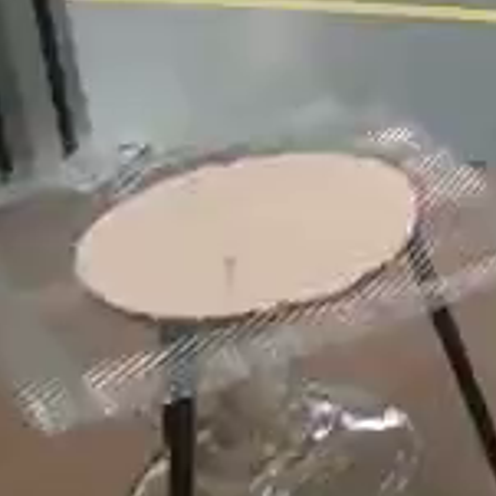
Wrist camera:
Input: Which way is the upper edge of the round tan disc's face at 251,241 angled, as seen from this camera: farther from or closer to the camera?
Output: farther
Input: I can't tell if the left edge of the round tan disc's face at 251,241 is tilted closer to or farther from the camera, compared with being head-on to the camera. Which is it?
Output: farther
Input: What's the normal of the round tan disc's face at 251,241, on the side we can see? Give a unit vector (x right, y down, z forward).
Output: (-0.14, -0.85, -0.50)
